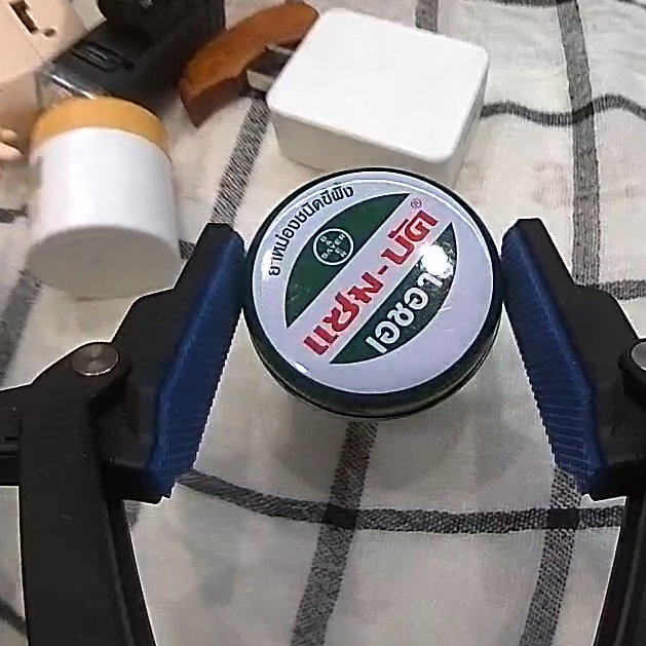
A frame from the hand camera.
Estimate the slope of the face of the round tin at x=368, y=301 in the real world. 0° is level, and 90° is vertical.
2 degrees

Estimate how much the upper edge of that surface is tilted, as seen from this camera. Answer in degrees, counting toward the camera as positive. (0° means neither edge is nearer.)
-20

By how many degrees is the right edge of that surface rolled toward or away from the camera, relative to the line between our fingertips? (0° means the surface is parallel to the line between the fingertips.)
2 degrees toward the camera

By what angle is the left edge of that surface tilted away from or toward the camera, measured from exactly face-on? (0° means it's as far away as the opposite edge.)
2 degrees away from the camera

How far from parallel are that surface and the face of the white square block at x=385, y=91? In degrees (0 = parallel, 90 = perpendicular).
2 degrees

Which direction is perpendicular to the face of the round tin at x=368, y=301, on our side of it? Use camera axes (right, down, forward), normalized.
[-0.09, -0.31, -0.95]

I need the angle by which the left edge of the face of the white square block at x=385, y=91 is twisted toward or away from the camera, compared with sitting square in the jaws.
2 degrees away from the camera

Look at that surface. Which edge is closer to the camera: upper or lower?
the lower edge

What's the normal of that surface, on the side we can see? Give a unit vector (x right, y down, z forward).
[-0.10, -0.33, -0.94]

